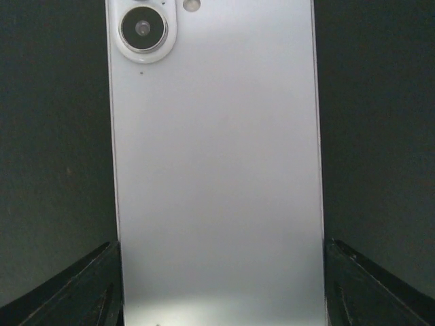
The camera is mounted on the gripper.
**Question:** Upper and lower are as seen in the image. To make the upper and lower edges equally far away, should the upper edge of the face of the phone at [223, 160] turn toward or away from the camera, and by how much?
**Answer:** 0°

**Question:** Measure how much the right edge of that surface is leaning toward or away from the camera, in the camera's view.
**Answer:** away from the camera by 3°

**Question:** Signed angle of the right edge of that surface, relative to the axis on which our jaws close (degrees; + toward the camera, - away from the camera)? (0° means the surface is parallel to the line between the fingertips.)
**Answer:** -3

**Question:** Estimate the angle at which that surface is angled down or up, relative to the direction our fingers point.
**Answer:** up by 25°

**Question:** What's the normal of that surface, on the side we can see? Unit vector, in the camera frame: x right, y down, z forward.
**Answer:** x=0.04, y=0.01, z=-1.00

